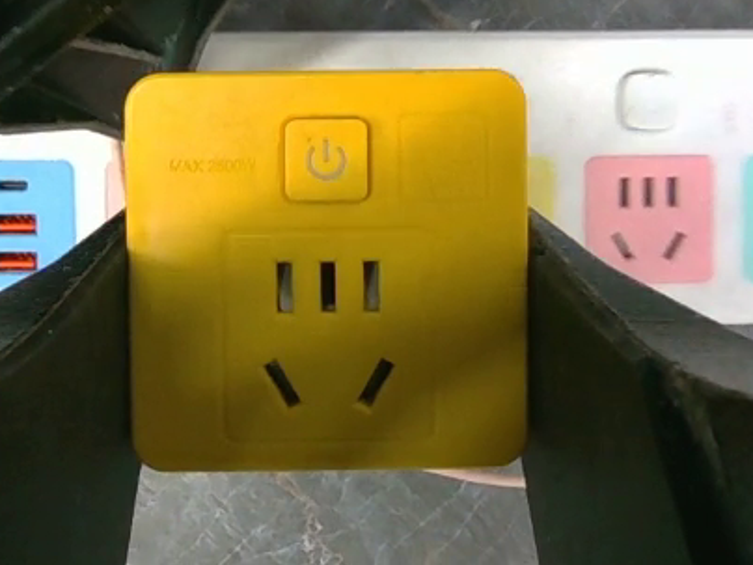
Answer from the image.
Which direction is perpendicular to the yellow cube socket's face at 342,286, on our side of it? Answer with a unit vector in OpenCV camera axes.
x=0.04, y=0.18, z=-0.98

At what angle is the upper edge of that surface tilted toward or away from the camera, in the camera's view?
11° toward

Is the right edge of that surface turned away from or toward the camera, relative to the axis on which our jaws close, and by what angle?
0°

